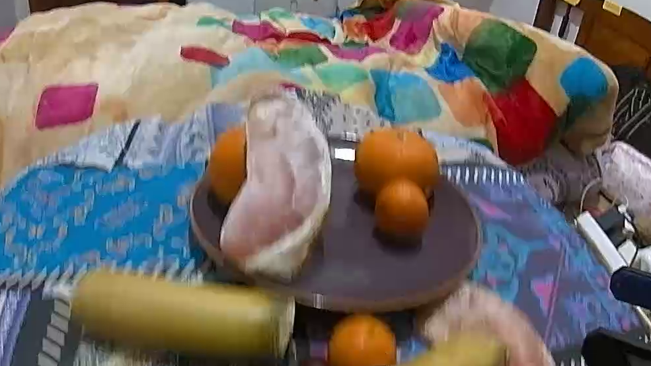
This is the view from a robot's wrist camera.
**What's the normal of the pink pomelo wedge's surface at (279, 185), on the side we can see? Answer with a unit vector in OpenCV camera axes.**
(0.12, -0.33, -0.94)

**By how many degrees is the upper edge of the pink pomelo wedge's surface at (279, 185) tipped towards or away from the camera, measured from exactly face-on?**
away by 19°

